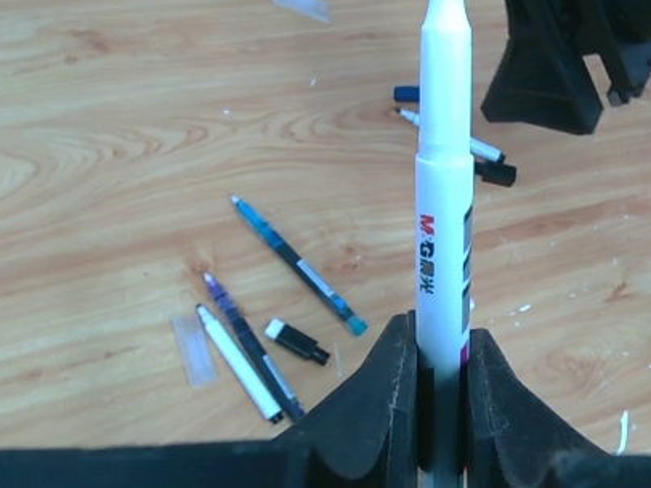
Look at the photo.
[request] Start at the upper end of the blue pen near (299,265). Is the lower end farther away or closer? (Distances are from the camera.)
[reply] Closer.
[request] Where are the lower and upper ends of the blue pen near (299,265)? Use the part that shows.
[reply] (364,331) and (231,196)
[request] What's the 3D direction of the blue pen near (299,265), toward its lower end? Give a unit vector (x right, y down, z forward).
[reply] x=0.68, y=0.70, z=-0.23
